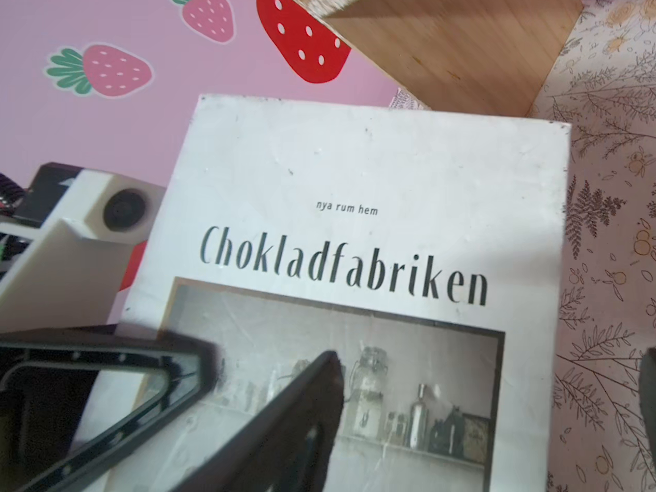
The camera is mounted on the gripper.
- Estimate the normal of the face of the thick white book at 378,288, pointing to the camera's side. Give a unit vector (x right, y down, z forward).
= (-0.55, -0.11, -0.83)
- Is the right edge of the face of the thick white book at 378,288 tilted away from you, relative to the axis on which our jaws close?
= no
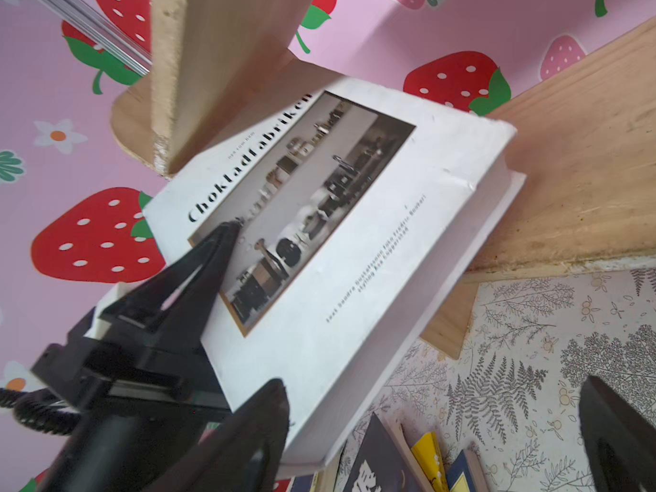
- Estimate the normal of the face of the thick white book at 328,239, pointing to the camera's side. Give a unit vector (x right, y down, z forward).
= (-0.58, -0.43, -0.69)
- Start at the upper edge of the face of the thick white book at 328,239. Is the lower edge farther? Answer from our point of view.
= no
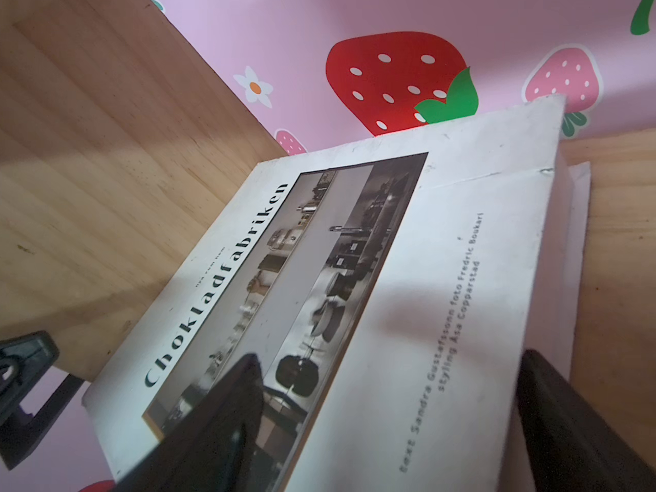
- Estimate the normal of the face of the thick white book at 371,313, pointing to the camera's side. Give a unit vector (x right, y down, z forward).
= (-0.61, -0.53, -0.59)
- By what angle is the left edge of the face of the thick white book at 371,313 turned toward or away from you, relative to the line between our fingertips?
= away by 30°
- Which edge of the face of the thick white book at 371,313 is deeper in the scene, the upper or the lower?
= upper
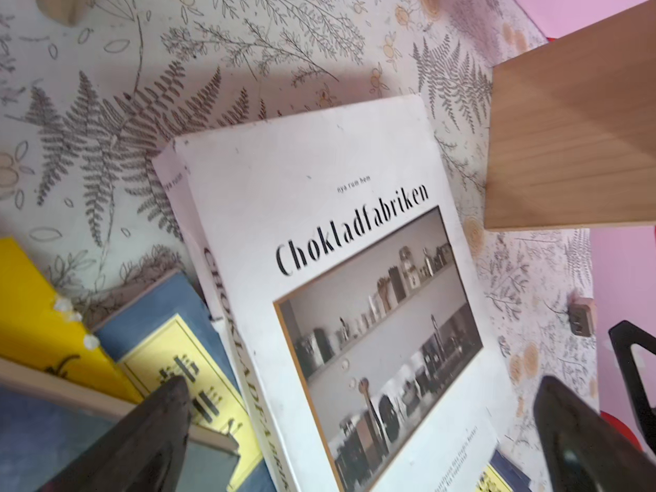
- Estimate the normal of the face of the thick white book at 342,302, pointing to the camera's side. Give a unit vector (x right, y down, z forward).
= (0.57, -0.07, -0.82)
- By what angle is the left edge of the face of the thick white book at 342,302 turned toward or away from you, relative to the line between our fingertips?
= toward by 40°
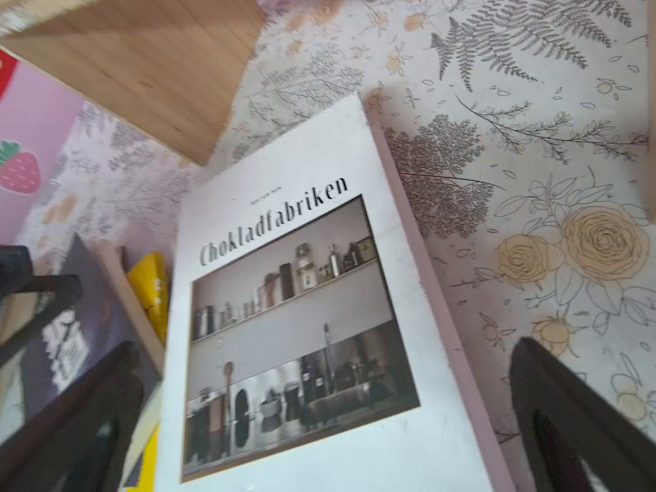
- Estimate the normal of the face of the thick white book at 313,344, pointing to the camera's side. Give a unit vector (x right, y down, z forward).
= (-0.50, -0.32, -0.80)
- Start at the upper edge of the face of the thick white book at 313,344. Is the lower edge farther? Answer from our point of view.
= no
